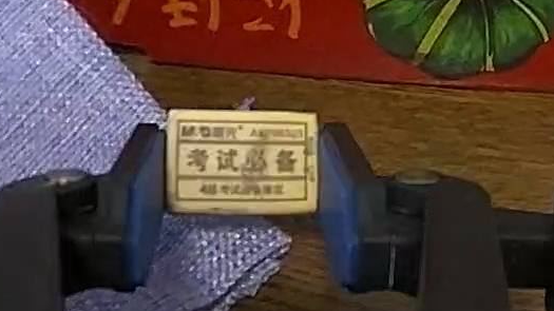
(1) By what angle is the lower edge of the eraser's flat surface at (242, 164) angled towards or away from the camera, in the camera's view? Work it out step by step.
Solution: Normal (right, down, forward): x=0.07, y=-0.08, z=-0.99
Result: towards the camera by 4 degrees
